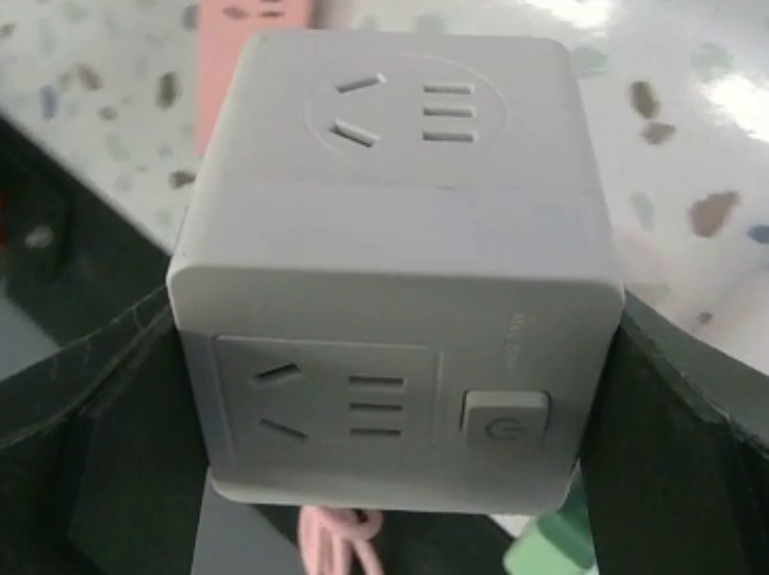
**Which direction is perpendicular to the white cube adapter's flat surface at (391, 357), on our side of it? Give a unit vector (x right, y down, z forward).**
(-0.06, 0.69, -0.73)

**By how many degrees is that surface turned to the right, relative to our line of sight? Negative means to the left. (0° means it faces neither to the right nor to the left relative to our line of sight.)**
-5

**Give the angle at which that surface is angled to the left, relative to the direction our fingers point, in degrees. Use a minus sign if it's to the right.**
2

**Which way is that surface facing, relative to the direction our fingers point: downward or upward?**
upward

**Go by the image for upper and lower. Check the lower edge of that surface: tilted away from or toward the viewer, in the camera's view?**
away from the viewer

